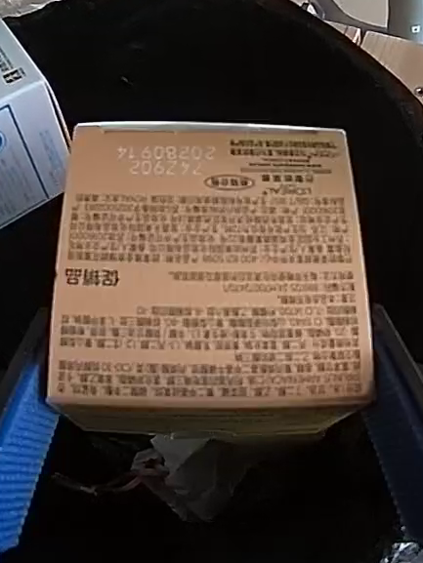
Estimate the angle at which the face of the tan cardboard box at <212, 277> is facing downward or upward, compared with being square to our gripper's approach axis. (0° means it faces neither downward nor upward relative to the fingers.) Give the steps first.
Normal (right, down, forward): (0.06, -0.32, -0.95)
Fingers: (0.00, -0.42, 0.91)
Result: 43° upward

